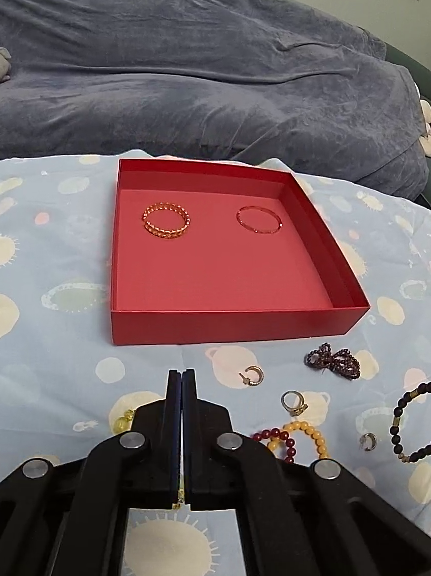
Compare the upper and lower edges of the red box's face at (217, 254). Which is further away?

Upper.

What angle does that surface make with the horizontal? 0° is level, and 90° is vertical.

0°.

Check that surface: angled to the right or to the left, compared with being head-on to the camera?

Right.

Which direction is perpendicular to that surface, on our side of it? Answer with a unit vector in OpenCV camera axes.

[0.22, -0.62, -0.75]

